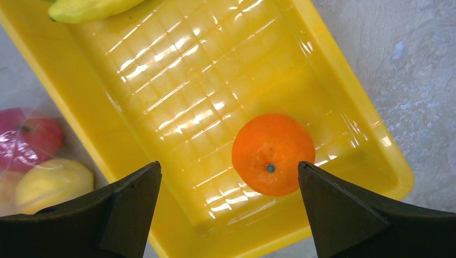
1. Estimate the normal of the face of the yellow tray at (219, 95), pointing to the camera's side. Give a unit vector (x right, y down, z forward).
[-0.24, 0.19, -0.95]
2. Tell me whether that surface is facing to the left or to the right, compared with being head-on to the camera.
left
